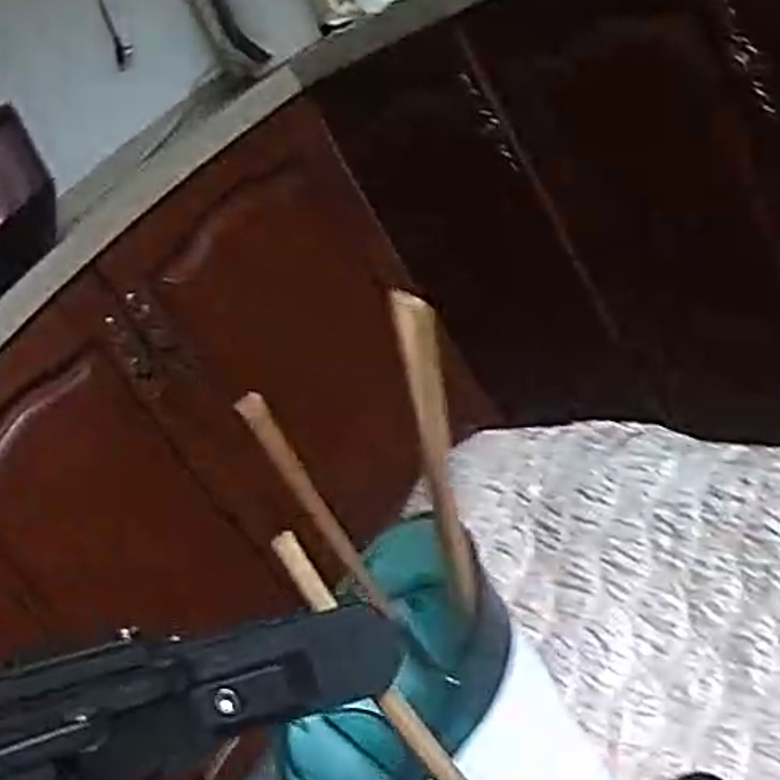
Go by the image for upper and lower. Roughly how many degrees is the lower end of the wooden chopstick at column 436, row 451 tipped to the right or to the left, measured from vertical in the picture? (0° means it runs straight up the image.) To the right by 10°
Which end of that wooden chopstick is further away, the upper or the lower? The lower end
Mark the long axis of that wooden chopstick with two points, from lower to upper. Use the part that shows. column 470, row 614 and column 412, row 287
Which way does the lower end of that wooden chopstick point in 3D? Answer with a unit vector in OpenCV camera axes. [0.17, 0.97, 0.15]
